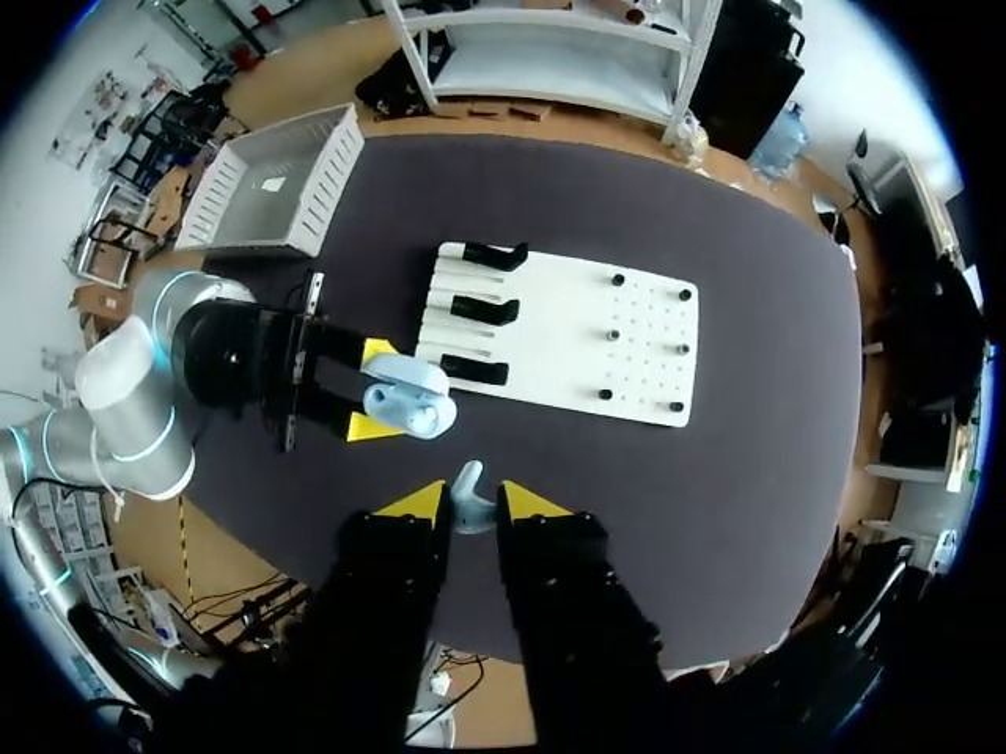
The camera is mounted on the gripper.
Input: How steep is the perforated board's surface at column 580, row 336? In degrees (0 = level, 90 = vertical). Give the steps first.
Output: Normal (right, down, forward): [-0.08, -0.08, -0.99]
Up: [-0.08, -0.08, -0.99]
Result: 0 deg
